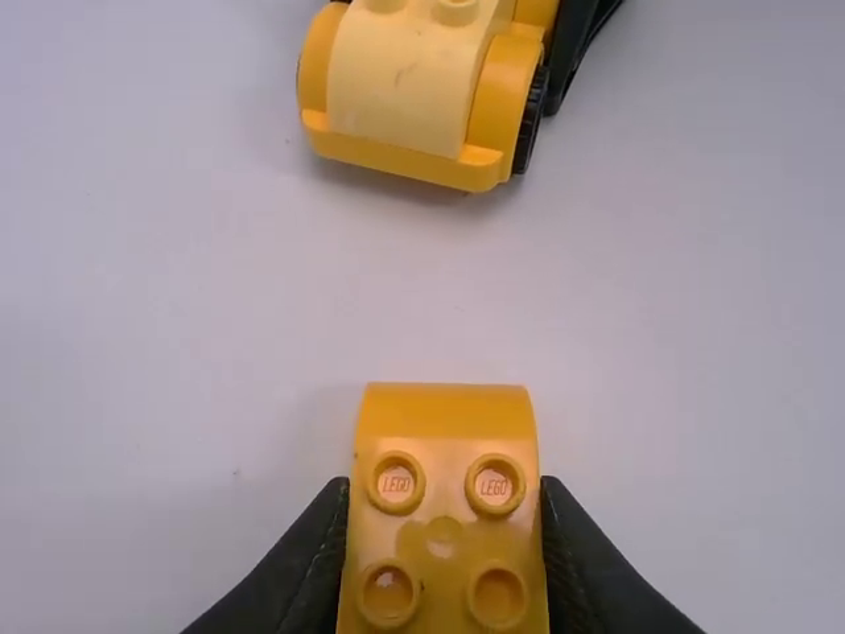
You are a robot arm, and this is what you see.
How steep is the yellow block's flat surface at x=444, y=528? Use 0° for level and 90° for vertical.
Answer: 3 degrees
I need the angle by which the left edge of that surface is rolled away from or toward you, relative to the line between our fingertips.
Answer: 0 degrees
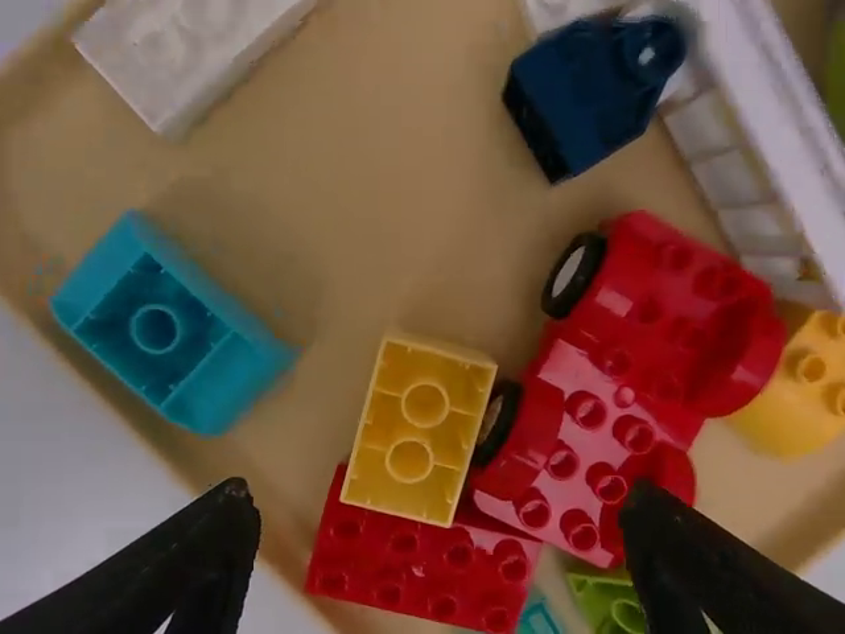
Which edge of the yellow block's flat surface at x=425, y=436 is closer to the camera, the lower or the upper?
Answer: upper
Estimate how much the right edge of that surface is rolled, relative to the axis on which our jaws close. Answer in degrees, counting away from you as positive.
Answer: 0
